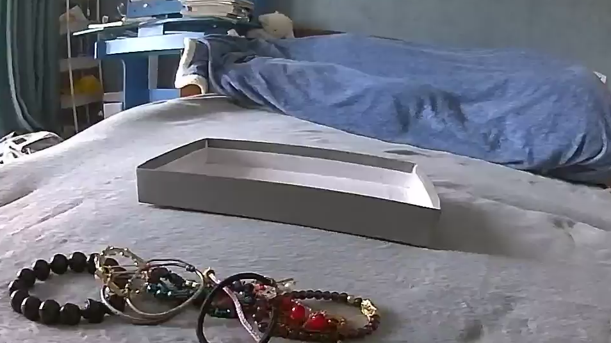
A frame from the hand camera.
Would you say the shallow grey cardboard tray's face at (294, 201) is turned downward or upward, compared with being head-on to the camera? downward
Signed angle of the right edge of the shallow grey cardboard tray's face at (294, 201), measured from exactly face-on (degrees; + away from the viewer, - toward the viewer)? -11
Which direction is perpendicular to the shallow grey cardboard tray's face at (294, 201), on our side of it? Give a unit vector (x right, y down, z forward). (-0.16, 0.25, -0.96)
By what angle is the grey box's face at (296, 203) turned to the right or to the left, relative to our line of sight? to the left by 11°
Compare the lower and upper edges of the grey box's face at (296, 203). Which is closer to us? the upper edge
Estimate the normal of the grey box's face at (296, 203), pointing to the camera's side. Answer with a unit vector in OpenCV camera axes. (-0.16, 0.25, -0.96)
